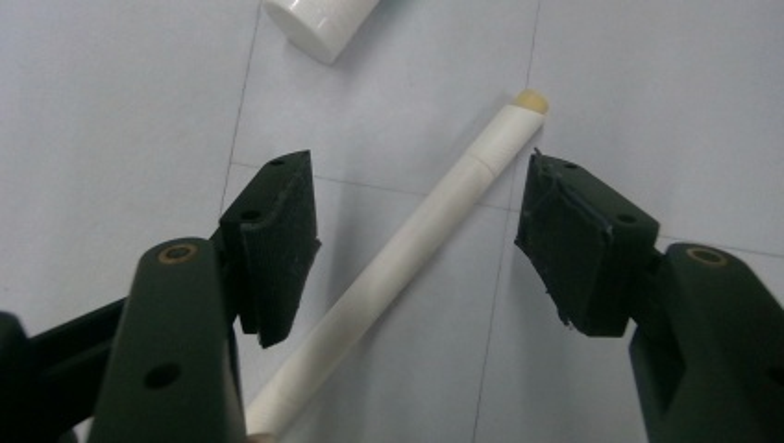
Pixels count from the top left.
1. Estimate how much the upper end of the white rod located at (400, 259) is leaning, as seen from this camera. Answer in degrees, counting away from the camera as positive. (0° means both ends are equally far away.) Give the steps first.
Ends: upper (538, 94); lower (252, 434)
Axis, lower to upper (right, down, forward): (0.64, -0.76, 0.08)
Result: 2
